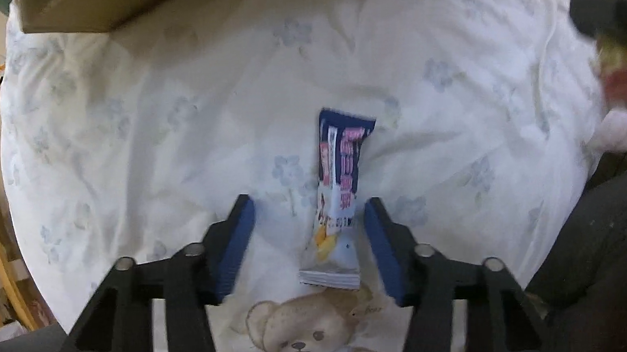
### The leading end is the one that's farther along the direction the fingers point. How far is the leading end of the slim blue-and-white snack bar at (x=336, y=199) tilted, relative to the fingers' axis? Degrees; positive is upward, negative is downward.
66

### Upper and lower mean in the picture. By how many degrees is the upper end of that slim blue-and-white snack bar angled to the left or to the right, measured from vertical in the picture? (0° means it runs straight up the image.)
5 deg right

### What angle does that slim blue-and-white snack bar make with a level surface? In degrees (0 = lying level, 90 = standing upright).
2 deg

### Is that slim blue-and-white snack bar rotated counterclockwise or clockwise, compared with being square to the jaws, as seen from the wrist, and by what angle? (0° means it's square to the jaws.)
5 deg CW

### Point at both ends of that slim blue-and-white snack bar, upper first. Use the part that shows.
(x=343, y=108) and (x=327, y=288)

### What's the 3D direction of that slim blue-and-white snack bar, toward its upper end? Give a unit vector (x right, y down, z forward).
[0.09, -1.00, 0.01]

